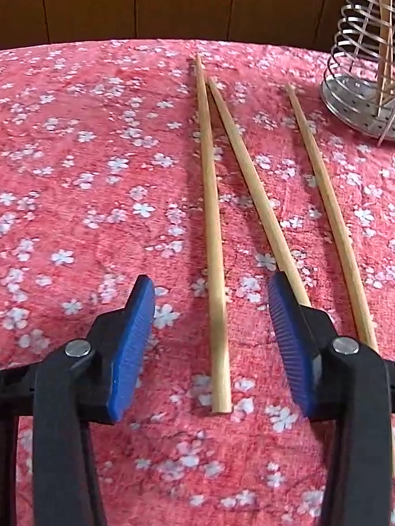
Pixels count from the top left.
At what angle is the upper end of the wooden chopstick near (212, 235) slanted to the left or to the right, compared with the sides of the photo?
to the left by 4°
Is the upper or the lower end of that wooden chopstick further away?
the upper end
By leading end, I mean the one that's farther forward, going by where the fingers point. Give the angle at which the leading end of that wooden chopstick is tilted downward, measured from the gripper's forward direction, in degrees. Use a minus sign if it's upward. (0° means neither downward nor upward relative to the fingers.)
-34
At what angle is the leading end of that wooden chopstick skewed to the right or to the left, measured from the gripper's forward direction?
to the left by 4°
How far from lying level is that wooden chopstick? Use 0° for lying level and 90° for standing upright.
0°
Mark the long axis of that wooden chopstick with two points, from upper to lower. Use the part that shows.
(200, 55) and (224, 414)
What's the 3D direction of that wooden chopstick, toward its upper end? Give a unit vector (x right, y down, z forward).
(-0.03, -0.87, 0.49)
